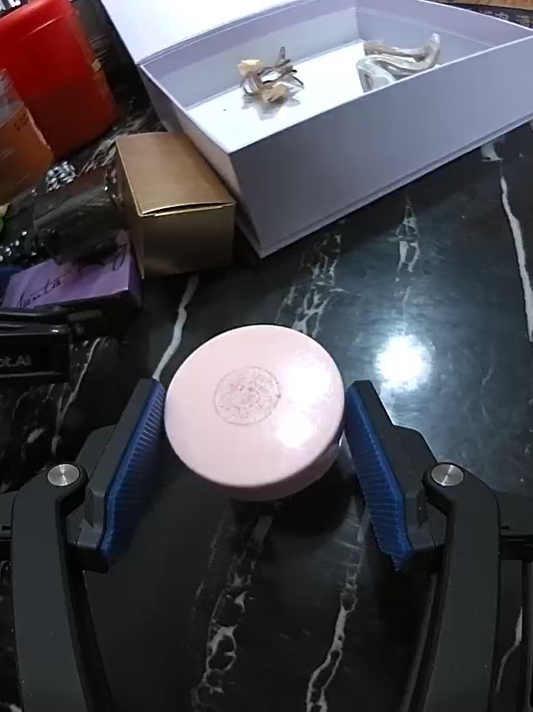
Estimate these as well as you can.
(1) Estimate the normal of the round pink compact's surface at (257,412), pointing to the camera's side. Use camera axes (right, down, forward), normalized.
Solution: x=-0.15, y=-0.53, z=-0.84
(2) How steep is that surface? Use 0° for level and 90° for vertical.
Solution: 6 degrees
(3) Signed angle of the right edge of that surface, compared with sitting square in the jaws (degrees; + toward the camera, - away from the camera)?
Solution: 10
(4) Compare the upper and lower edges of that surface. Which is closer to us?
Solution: The lower edge
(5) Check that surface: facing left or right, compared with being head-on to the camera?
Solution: Left
